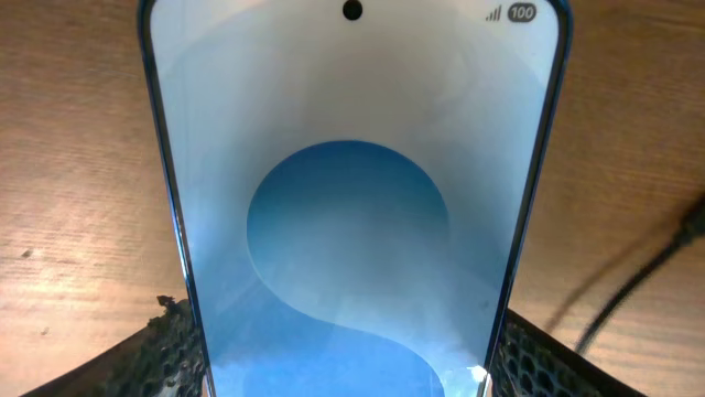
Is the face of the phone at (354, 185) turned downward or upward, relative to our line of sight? Downward.
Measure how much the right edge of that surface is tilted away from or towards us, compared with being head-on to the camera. 0°.
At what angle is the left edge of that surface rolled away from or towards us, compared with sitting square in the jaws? 0°.
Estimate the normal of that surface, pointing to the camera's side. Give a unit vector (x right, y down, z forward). x=-0.01, y=0.38, z=-0.93
